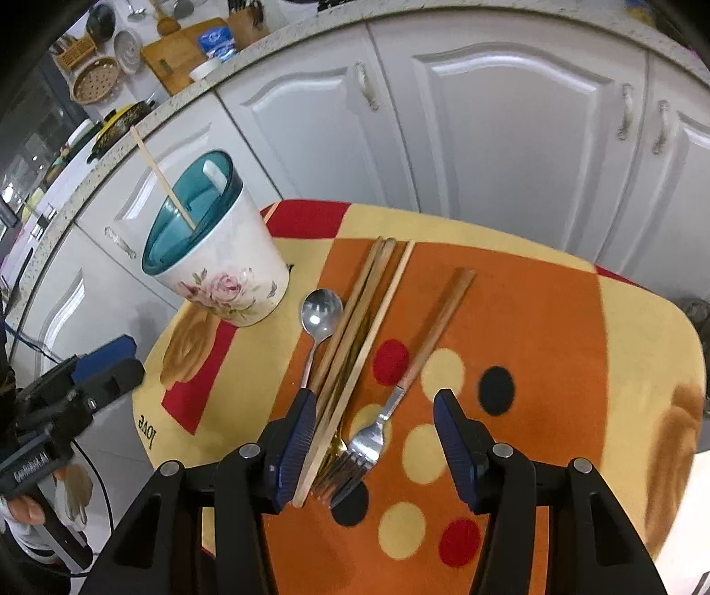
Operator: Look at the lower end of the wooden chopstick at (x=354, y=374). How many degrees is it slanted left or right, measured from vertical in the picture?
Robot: 25 degrees left
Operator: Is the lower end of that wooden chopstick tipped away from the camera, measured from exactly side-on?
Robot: no
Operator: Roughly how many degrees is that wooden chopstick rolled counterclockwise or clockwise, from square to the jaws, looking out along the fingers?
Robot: 28 degrees clockwise
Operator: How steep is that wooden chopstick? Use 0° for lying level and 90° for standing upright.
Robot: 0 degrees
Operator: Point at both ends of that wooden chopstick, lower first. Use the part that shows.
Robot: (x=293, y=505) and (x=414, y=241)
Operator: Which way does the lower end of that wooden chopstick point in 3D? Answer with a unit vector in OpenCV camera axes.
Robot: (-0.41, 0.82, -0.41)
